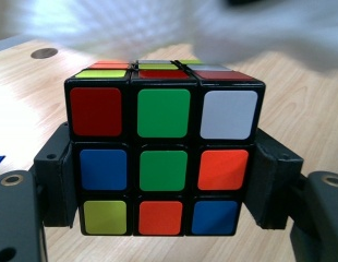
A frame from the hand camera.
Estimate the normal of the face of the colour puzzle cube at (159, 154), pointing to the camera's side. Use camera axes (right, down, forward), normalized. [0.11, 0.29, -0.95]
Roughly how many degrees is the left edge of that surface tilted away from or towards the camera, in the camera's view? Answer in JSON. {"direction": "towards", "degrees": 4}
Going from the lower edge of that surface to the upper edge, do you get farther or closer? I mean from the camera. Closer.
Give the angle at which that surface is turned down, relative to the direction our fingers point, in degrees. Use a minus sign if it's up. -1
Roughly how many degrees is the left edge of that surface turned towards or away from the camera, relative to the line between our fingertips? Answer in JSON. {"direction": "away", "degrees": 3}
